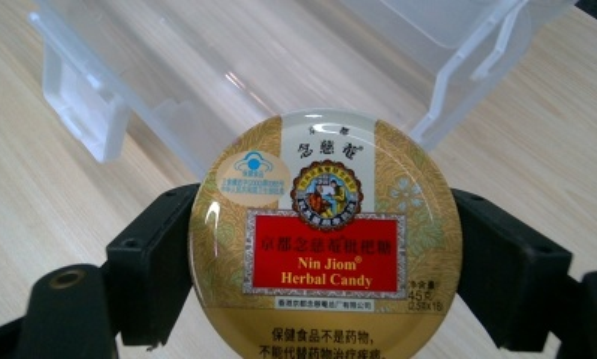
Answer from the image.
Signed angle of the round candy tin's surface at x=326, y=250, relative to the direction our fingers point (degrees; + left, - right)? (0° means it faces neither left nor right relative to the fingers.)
1

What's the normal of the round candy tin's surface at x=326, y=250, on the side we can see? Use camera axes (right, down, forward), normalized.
(0.04, -0.14, -0.99)

